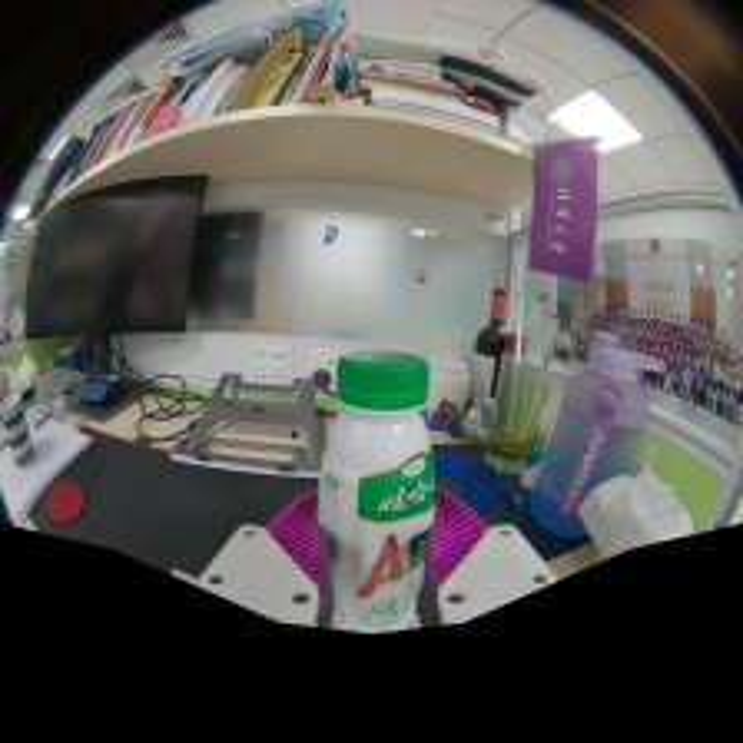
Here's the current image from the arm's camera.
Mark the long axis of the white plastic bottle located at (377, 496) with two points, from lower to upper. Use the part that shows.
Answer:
(371, 632) and (381, 352)
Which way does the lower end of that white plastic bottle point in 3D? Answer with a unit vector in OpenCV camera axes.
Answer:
(-0.02, 1.00, 0.03)
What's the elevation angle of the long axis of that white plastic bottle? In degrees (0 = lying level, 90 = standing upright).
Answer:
79 degrees.
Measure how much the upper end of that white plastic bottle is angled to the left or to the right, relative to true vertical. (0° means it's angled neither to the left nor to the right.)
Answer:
Left by 5 degrees.
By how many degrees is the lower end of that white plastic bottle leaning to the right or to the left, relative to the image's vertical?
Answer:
Left by 2 degrees.
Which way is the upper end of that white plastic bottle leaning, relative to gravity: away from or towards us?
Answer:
Away.
